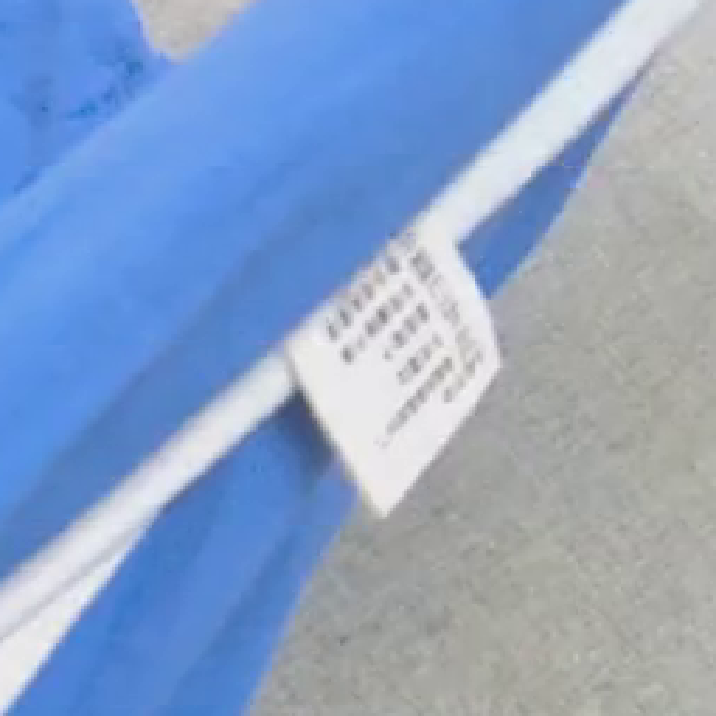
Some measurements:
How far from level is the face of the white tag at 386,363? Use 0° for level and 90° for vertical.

38°

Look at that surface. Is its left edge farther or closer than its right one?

Closer

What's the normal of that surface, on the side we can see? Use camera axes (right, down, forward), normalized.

[0.82, -0.05, -0.57]

